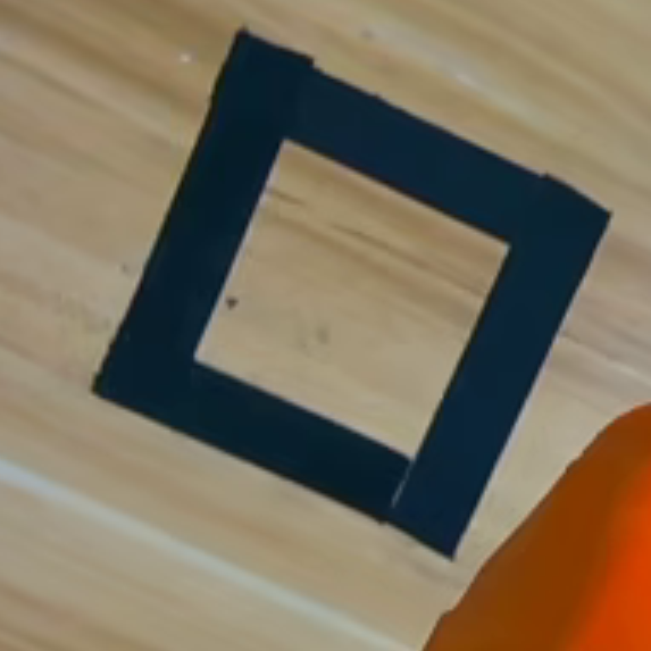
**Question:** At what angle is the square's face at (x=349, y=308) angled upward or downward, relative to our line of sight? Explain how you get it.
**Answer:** Normal (right, down, forward): [-0.45, 0.11, -0.88]
Result: downward by 6°

